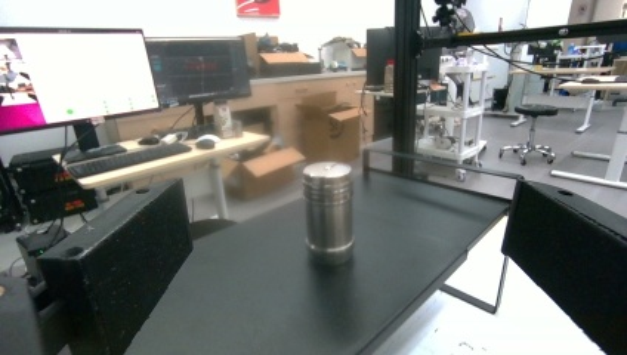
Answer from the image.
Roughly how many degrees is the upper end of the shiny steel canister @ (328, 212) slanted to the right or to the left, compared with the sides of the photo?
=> Left by 4 degrees
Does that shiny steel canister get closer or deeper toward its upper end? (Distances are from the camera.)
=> Closer
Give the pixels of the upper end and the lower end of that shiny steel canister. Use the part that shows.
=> (325, 162) and (332, 264)
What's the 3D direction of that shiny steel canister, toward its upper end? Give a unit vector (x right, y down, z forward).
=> [-0.08, -0.95, -0.31]
